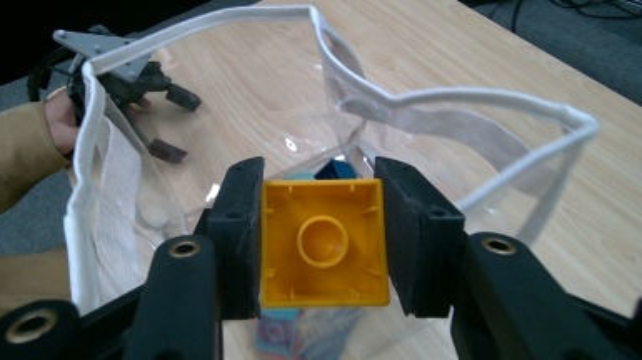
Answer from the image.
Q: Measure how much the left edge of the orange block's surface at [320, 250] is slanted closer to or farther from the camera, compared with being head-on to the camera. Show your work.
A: Normal (right, down, forward): (0.06, -0.08, -1.00)
Result: 4 degrees closer to the camera
